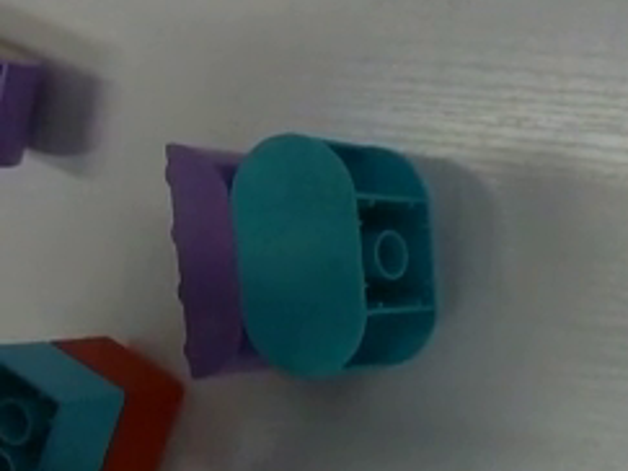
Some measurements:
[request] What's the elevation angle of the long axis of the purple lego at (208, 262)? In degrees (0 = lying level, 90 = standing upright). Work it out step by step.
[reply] Ends: lower (217, 375); upper (198, 146)
Axis, upper to lower (right, down, forward): x=0.04, y=1.00, z=-0.03
Up: x=-0.66, y=0.00, z=-0.76
Result: 0°
